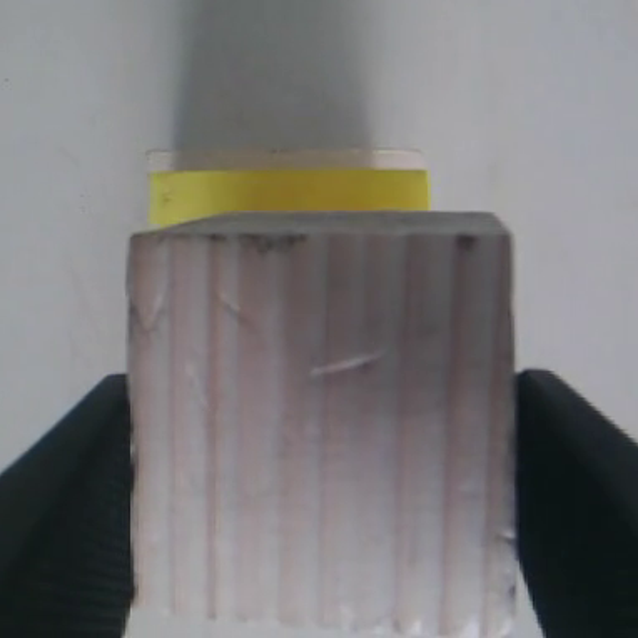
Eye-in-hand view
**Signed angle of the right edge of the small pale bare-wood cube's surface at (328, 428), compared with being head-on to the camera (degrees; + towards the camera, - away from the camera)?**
6

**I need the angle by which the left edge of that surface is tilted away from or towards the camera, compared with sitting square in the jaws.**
7° away.

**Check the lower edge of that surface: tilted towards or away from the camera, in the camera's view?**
Away.

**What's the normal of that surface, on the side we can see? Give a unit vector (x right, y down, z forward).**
(-0.11, 0.14, -0.98)

